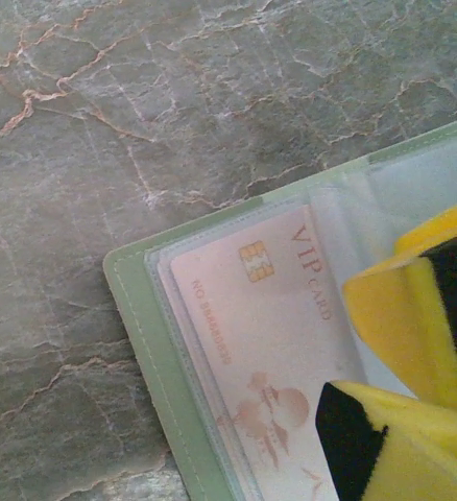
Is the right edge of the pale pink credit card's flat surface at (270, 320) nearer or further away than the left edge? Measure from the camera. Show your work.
Normal (right, down, forward): [0.38, -0.05, -0.92]
Result: further away
